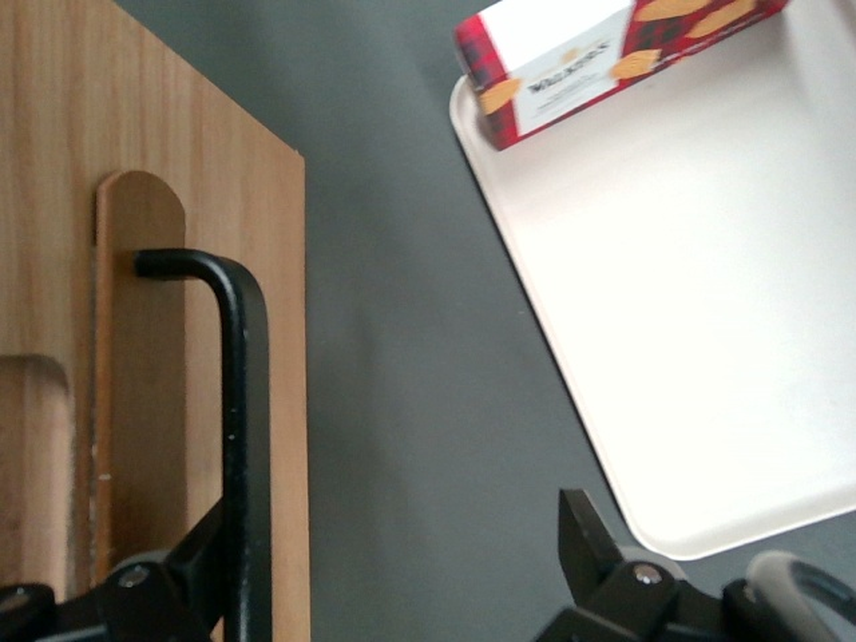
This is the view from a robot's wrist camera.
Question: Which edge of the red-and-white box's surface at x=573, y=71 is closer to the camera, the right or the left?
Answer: The left edge

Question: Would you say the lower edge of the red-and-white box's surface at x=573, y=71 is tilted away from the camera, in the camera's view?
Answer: Yes

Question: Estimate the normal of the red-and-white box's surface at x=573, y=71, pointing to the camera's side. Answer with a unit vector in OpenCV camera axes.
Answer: x=0.42, y=0.89, z=-0.16

